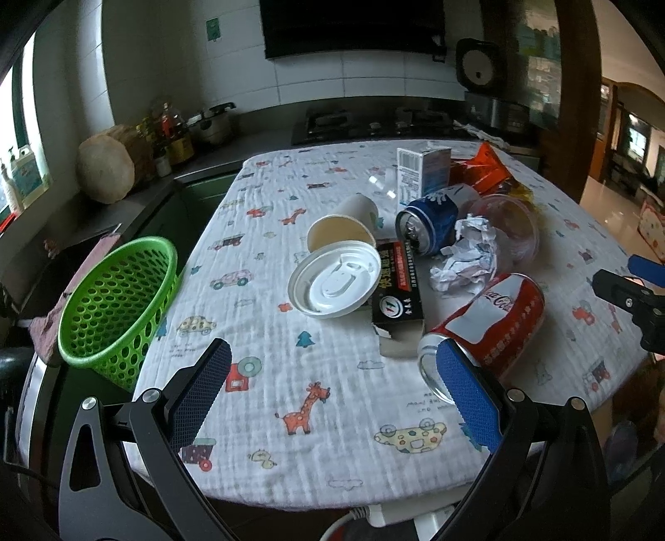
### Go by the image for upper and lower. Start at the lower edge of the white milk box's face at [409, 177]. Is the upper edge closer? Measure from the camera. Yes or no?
Yes.

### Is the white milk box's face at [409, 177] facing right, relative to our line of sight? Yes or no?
No.

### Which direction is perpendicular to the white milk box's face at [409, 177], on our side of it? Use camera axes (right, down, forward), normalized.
[-0.80, 0.48, -0.35]

